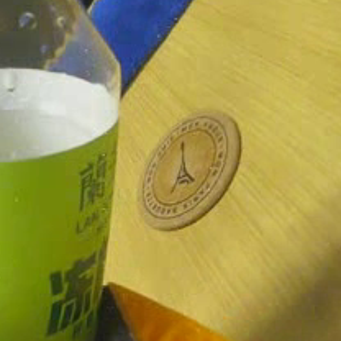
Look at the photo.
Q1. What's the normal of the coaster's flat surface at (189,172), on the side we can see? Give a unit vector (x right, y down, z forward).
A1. x=-0.72, y=-0.40, z=-0.57

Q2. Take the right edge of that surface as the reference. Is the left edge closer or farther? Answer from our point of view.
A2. farther

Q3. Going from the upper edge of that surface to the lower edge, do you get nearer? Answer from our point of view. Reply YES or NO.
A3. YES

